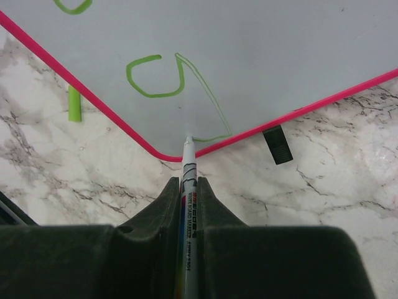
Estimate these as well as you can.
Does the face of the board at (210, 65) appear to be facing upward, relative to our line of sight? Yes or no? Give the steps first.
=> Normal (right, down, forward): x=0.07, y=0.67, z=-0.74
Result: no
